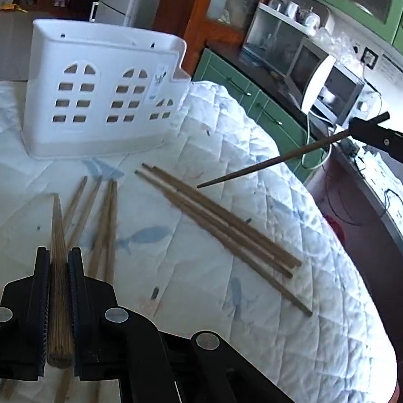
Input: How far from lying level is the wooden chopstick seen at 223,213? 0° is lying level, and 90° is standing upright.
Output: 0 degrees
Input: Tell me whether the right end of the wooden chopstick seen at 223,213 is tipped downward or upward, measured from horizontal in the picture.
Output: downward
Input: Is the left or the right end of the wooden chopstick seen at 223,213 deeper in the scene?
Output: the right end
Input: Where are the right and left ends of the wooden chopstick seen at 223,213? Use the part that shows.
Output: 299,267 and 143,163
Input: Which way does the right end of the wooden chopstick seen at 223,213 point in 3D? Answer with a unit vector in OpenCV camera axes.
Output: (0.85, 0.52, 0.11)
